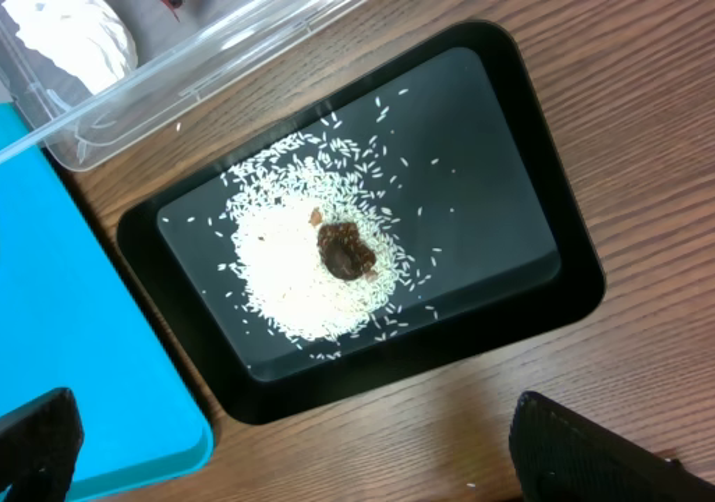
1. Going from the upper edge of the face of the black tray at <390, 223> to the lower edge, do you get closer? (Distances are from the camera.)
no
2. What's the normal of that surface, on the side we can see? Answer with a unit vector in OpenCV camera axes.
[-0.05, 0.34, -0.94]
